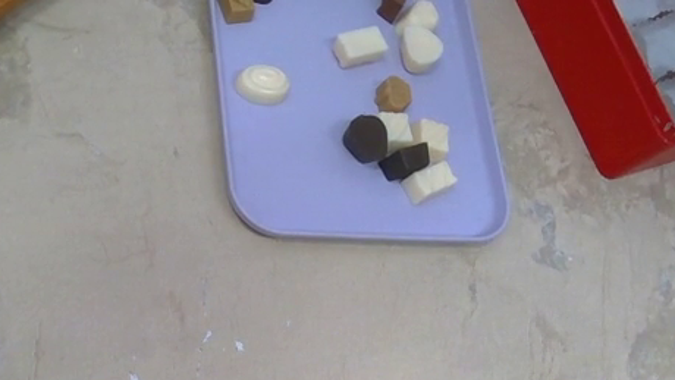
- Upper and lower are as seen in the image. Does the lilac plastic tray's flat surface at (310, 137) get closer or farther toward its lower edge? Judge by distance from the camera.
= Closer.
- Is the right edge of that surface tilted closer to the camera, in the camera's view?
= No.
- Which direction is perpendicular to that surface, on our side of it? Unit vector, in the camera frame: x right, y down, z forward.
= [0.44, -0.44, -0.78]
